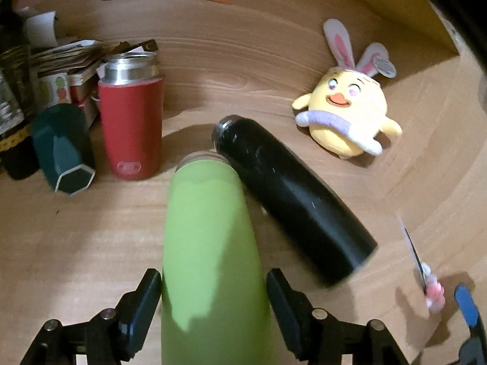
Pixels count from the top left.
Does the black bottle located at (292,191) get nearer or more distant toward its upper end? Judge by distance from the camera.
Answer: more distant
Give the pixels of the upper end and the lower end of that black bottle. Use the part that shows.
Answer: (220,120) and (355,270)
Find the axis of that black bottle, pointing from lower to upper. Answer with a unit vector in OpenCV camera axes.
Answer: x=-0.57, y=-0.67, z=0.48
